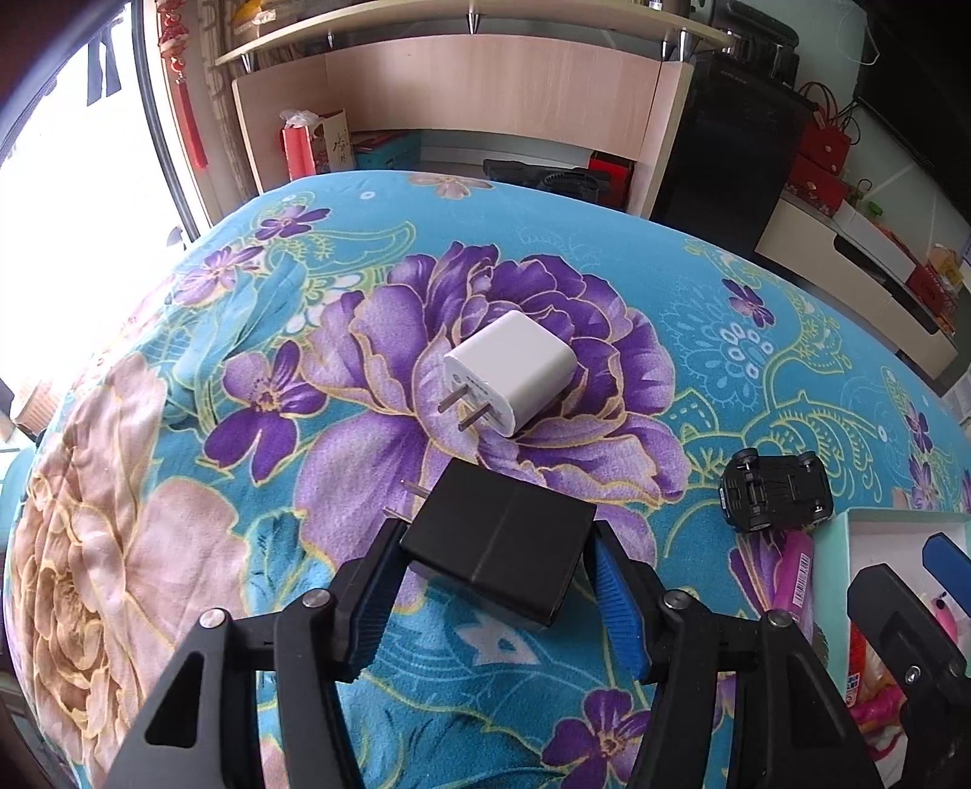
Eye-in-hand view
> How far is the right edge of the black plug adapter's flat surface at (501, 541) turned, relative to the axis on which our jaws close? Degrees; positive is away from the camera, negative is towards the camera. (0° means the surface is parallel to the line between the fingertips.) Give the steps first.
Normal (right, down, forward): x=-0.03, y=-0.66, z=-0.75
Line between the fingertips: x=1.00, y=0.01, z=-0.01
Result: -2
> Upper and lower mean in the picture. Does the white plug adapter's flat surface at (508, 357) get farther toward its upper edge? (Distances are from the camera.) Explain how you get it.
Normal (right, down, forward): x=0.05, y=-0.57, z=-0.82
Result: yes
